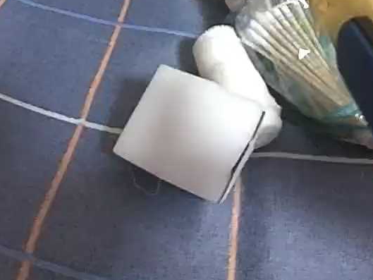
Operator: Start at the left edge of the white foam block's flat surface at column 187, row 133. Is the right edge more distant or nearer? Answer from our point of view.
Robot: Nearer
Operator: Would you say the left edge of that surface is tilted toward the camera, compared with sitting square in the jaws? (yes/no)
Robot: No
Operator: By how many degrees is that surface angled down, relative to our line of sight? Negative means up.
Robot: -13
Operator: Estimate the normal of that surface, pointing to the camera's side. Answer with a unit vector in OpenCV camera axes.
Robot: [-0.17, -0.21, -0.96]
